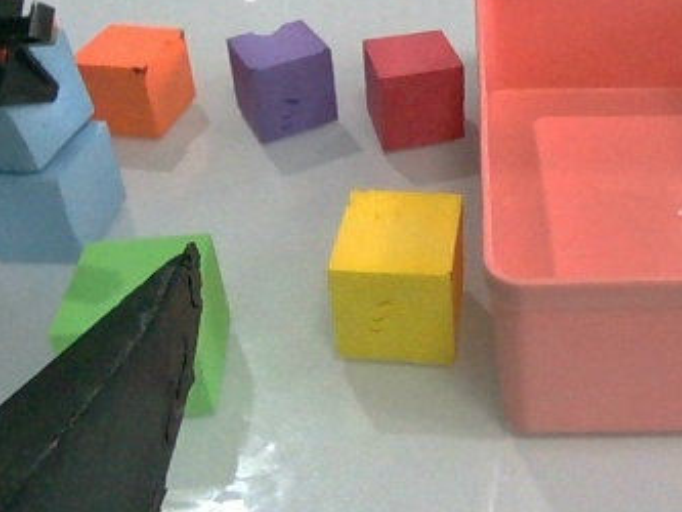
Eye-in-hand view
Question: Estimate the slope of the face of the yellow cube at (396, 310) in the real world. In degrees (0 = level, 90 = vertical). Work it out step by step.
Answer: Normal (right, down, forward): [-0.16, 0.69, -0.71]
Up: [-0.09, -0.74, -0.67]
Result: 89°

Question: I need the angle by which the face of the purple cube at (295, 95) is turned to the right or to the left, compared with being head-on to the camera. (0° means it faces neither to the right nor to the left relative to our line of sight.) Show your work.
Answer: Normal (right, down, forward): [0.40, 0.62, -0.67]
Result: 23° to the right

